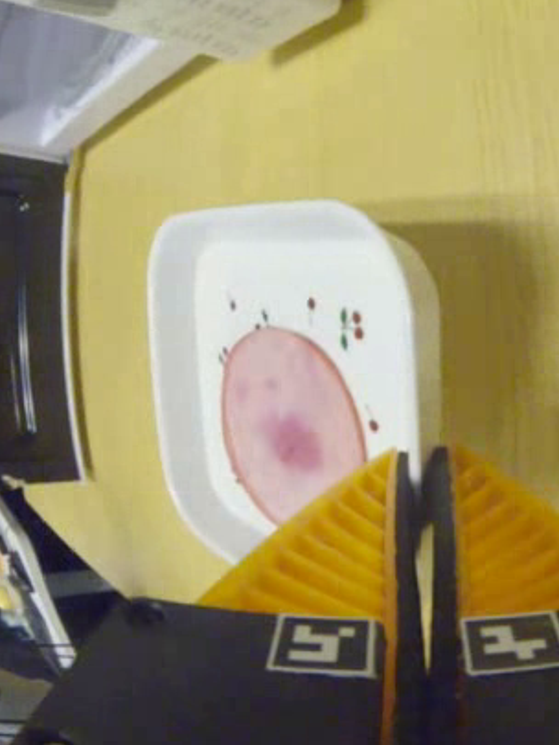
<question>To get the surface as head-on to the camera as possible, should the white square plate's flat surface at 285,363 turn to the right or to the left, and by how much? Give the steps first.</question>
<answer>Normal (right, down, forward): (-0.80, 0.11, -0.59)
Result: turn it right by 53°</answer>
